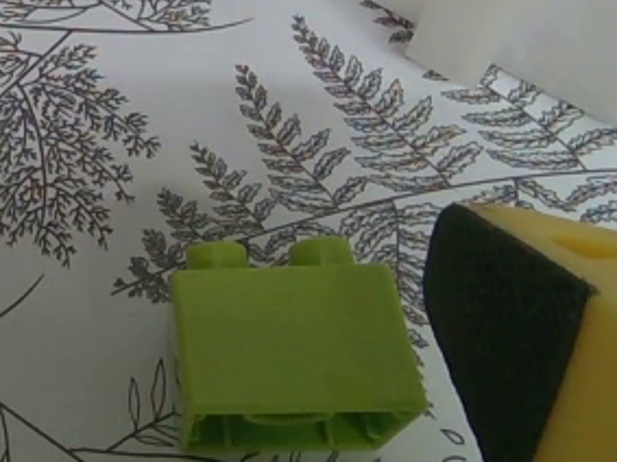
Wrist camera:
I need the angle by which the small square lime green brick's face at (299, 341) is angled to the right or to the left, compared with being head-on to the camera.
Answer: Right by 8 degrees
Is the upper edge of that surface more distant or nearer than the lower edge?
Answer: More distant
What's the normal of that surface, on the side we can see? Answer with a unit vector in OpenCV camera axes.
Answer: (0.14, -0.32, -0.94)
